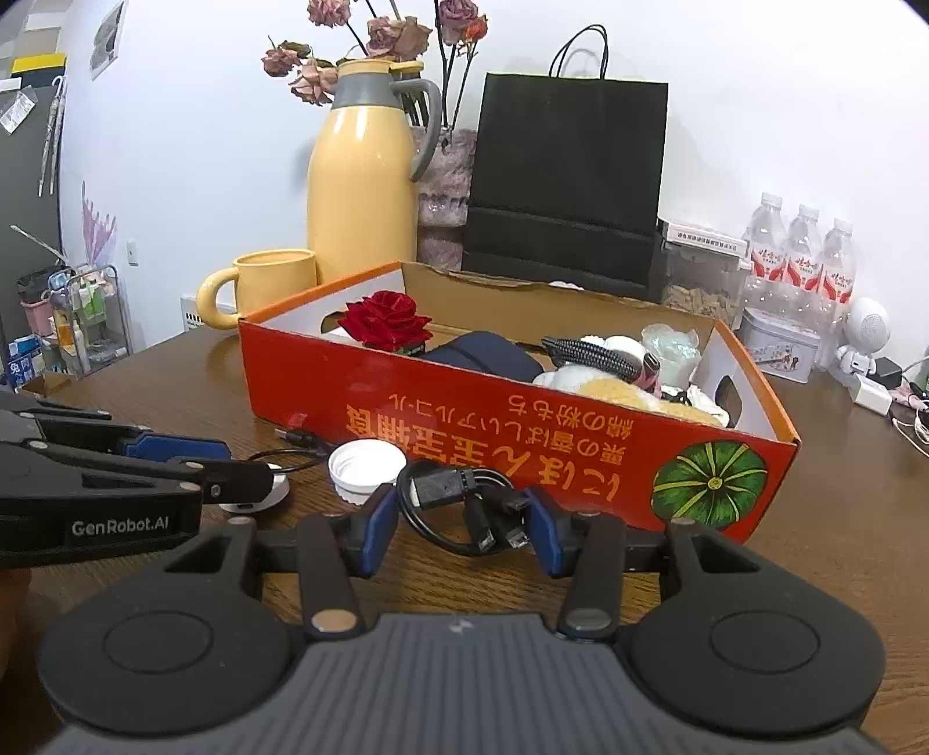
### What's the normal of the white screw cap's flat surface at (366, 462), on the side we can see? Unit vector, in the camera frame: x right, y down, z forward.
(0.03, -0.86, -0.51)

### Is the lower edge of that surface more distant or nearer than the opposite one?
nearer

